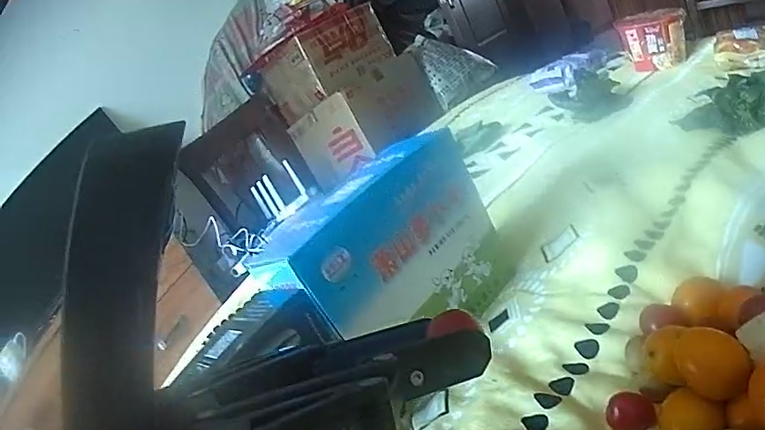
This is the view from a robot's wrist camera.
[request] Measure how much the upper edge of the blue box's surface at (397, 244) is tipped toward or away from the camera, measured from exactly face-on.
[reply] Away by 5°.
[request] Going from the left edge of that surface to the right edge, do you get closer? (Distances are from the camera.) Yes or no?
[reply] No.
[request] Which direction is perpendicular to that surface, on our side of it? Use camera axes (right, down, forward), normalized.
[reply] [0.57, -0.11, -0.82]
